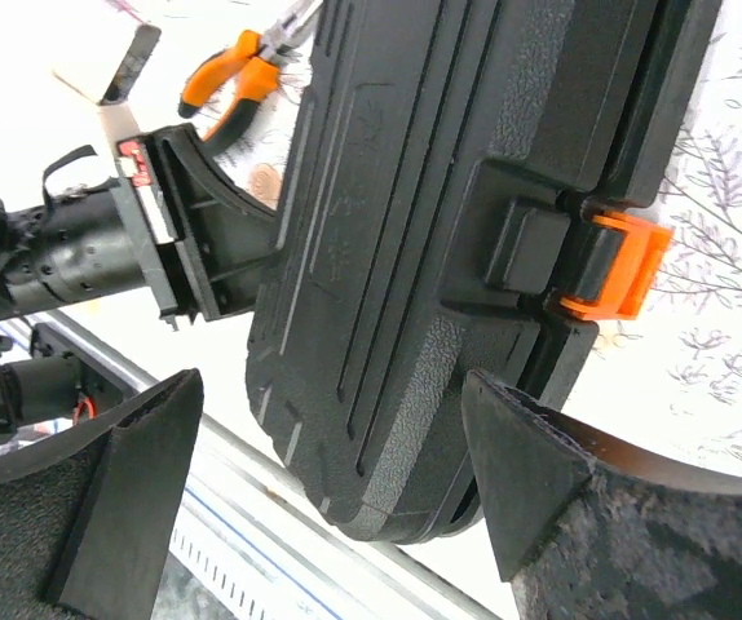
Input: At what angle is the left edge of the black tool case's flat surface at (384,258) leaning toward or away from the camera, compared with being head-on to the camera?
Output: away by 49 deg
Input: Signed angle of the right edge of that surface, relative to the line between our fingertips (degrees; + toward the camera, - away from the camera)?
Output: 54
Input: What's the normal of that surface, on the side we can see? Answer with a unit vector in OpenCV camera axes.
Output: x=-0.77, y=-0.03, z=-0.64
